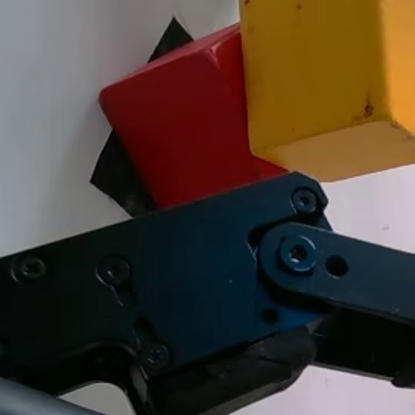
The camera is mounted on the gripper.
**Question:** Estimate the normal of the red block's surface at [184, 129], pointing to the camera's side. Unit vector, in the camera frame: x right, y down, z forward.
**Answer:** [-0.50, 0.43, -0.75]

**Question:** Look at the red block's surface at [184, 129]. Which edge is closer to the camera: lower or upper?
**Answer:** upper

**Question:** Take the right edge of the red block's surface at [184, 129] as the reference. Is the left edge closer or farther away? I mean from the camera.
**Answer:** farther away

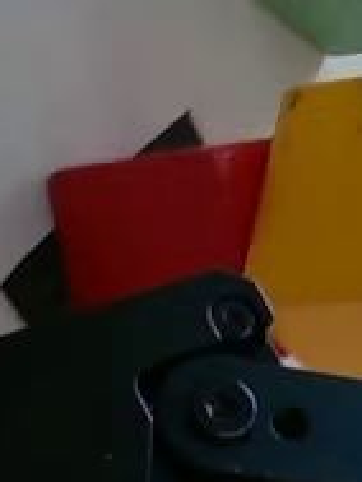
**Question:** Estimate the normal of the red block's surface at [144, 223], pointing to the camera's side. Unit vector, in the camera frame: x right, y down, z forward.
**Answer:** [-0.60, 0.10, -0.79]

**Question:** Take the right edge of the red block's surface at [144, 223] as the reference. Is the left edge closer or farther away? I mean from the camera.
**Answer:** farther away

